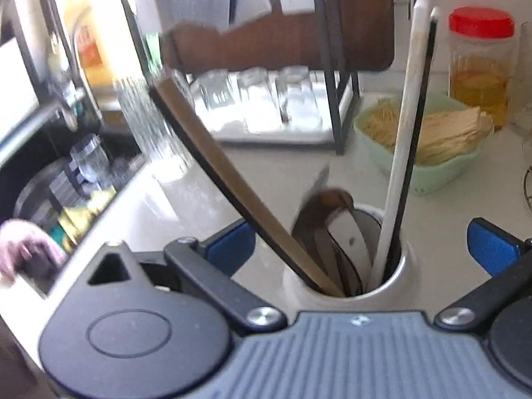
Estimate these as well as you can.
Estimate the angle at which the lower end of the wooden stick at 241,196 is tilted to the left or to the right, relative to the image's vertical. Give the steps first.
Ends: lower 338,301; upper 157,82
Result: right by 39 degrees
